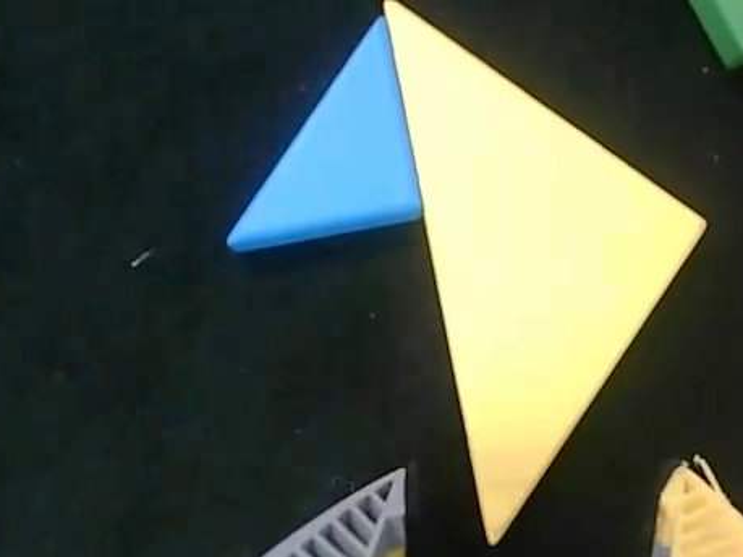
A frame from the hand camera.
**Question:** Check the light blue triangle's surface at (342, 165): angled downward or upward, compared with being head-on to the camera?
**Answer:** Up.

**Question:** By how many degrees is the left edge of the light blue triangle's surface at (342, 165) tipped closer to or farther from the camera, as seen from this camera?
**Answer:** Farther by 4 degrees.

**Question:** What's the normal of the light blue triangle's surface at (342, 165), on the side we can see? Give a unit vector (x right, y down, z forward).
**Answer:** x=-0.03, y=-0.16, z=-0.99

